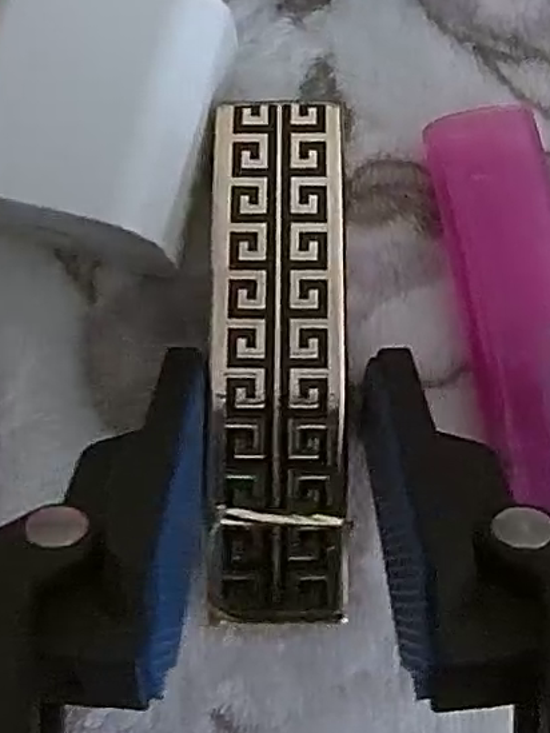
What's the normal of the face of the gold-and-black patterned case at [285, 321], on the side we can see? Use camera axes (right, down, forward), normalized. (-0.03, -0.11, -0.99)
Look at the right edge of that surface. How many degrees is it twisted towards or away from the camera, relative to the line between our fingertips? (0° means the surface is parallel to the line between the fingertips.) towards by 2°
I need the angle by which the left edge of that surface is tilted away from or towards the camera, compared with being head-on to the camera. away by 1°
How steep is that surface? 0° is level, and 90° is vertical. 4°
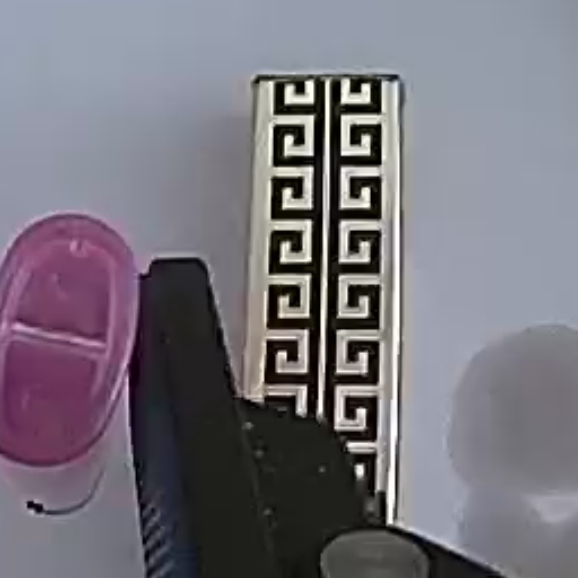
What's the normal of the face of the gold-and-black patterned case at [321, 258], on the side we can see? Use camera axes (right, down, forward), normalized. (-0.05, -0.21, -0.98)
